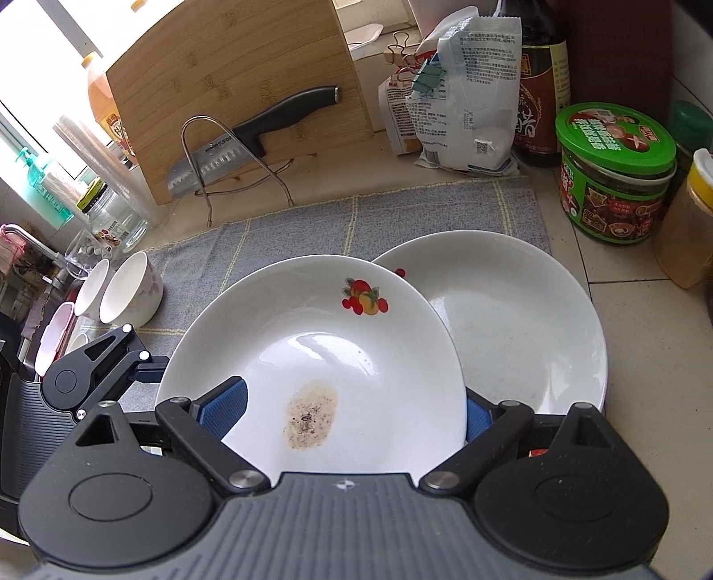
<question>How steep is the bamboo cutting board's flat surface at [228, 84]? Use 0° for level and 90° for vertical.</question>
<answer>67 degrees</answer>
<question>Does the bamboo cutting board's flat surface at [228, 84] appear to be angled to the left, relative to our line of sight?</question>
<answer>yes</answer>
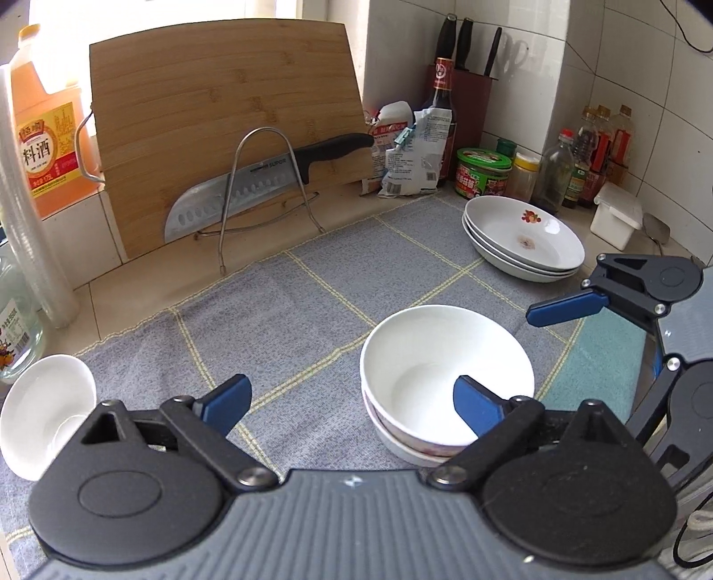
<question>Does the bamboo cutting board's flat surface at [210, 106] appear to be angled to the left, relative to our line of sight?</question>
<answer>no</answer>
